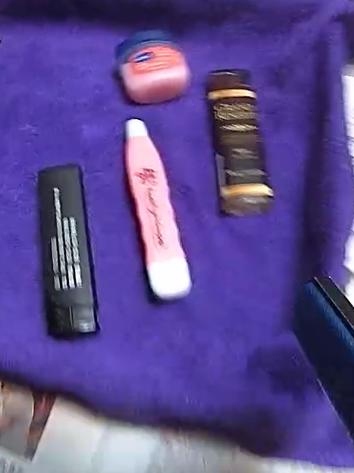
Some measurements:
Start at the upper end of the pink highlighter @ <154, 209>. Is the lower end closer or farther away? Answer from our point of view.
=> Closer.
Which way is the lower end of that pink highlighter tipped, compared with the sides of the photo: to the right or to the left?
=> To the right.
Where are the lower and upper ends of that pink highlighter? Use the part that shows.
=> <172, 299> and <134, 118>
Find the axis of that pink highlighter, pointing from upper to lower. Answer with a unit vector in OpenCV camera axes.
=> [0.21, 0.90, -0.39]
